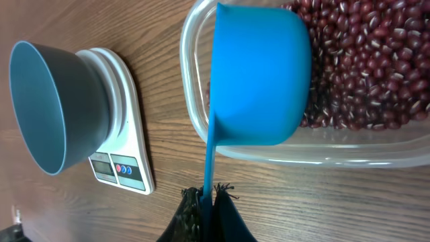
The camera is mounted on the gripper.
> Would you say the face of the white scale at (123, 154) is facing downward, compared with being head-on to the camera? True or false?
true
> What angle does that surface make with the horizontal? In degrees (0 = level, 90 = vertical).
5°
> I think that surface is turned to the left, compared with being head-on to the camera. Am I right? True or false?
true
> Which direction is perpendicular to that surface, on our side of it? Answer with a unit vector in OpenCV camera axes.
[-0.54, 0.26, -0.80]
